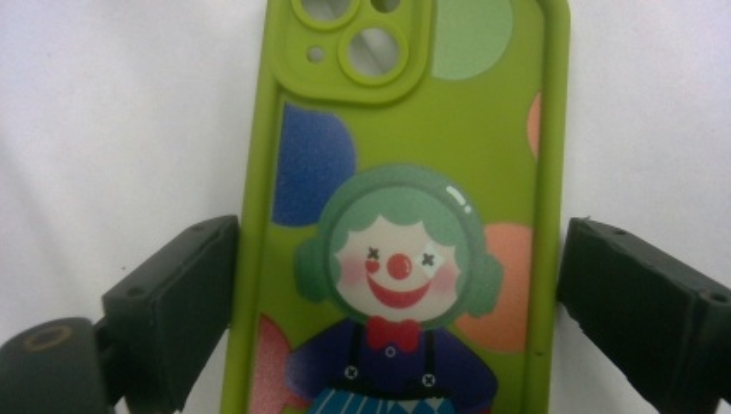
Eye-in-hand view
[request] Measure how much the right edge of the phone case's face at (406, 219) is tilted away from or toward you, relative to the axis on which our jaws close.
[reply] 1° toward
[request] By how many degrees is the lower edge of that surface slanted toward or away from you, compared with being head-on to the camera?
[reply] 2° toward
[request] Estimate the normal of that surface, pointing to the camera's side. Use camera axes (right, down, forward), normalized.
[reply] (-0.01, -0.07, -1.00)
